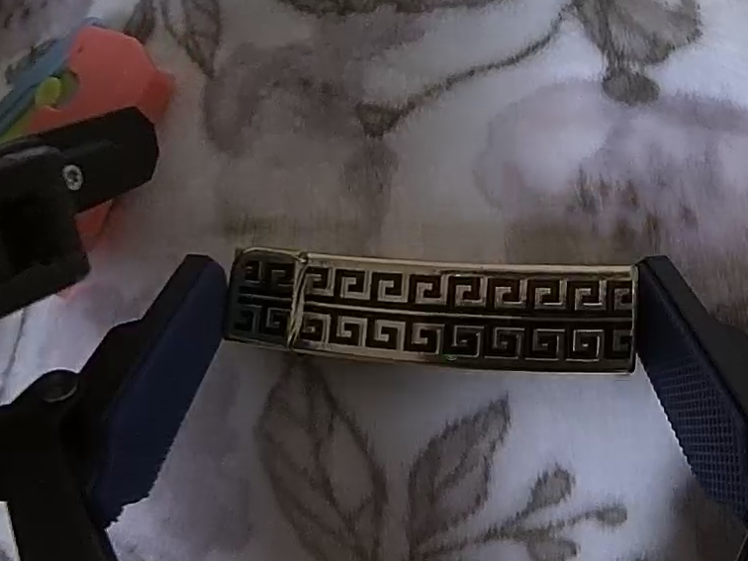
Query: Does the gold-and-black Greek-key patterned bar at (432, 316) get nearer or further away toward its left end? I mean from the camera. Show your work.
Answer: Ends: left (228, 289); right (637, 326)
Axis, right to left (right, down, forward): (-0.96, -0.10, 0.26)
Result: Further away
